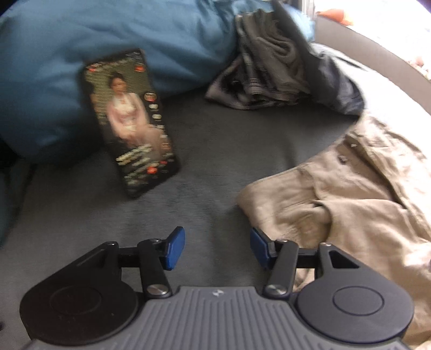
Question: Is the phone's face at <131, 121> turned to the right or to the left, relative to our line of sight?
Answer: right

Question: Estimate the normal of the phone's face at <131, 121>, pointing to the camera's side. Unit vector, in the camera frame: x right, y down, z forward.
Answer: [0.56, 0.20, -0.80]

